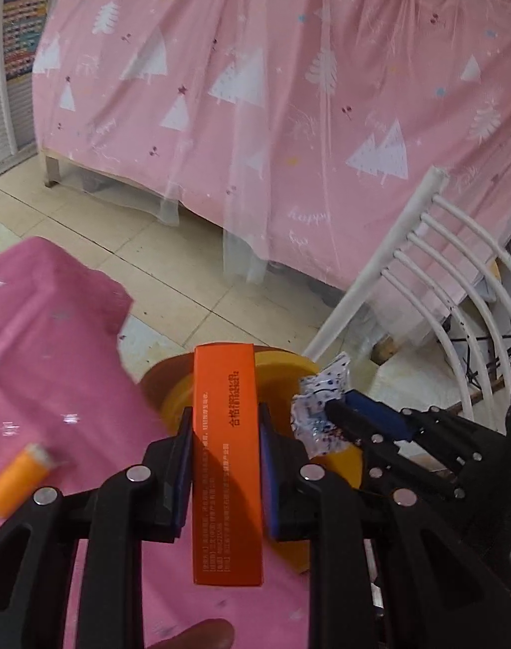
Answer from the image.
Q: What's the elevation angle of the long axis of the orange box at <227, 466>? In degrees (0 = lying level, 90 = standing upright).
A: 0°
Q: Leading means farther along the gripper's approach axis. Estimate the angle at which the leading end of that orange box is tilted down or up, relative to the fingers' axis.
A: up by 44°
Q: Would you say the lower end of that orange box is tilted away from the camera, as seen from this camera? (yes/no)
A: no
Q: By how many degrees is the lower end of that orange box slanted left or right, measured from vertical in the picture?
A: right by 1°
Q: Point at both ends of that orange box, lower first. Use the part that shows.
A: <228, 587> and <225, 343>
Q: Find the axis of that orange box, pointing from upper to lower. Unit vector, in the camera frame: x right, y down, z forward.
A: (0.06, 0.84, -0.55)
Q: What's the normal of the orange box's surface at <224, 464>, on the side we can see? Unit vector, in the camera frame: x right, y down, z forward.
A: (0.06, -0.55, -0.83)
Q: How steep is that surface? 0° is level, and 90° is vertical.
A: 12°
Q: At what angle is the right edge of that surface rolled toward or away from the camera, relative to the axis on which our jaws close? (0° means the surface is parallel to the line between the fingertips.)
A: toward by 2°
